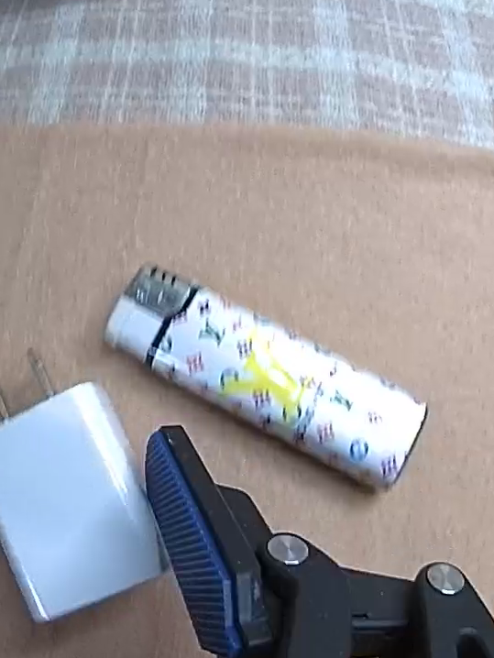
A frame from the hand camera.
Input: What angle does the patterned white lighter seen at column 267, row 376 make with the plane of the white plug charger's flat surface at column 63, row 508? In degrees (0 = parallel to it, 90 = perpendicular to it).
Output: 5 degrees
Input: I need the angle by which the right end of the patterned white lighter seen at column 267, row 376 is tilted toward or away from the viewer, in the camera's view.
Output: toward by 3 degrees
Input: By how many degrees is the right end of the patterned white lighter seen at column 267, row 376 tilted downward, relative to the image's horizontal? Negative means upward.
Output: 28
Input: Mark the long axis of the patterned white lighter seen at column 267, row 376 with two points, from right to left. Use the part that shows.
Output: column 411, row 454 and column 118, row 299
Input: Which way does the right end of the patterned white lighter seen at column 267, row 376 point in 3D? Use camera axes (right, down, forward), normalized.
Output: (0.89, 0.44, -0.11)
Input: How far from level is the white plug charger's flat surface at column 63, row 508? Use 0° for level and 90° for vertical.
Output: 6 degrees
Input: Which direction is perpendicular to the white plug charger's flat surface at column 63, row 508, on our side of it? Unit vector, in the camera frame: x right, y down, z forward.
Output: (0.10, -0.24, -0.96)
